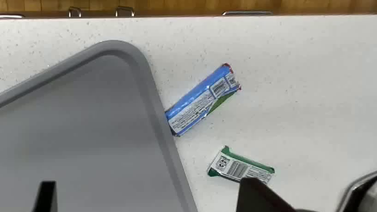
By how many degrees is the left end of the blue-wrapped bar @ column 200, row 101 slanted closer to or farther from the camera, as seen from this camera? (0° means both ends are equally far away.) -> closer to the camera by 12 degrees
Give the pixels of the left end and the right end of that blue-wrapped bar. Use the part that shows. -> column 167, row 129 and column 235, row 70
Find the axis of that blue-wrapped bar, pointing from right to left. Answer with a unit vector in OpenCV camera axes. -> x=-0.73, y=0.66, z=-0.18
